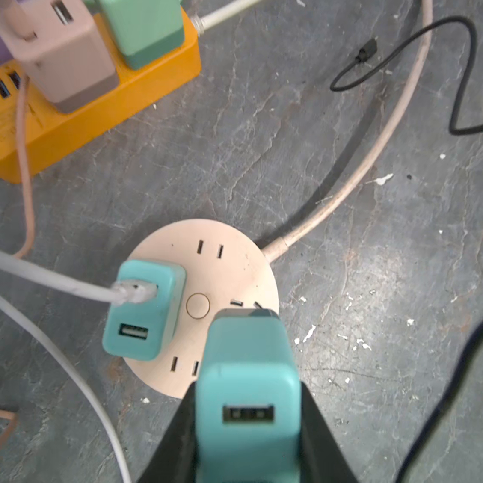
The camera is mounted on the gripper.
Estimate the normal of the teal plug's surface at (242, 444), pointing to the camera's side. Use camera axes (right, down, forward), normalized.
(0.00, 0.09, -1.00)
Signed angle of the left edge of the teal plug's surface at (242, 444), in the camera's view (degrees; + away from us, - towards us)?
0
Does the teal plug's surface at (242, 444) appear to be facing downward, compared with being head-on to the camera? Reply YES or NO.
YES
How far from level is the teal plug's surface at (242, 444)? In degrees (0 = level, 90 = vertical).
10 deg
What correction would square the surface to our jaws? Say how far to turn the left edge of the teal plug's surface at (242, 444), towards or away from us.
turn it 1 deg away from us
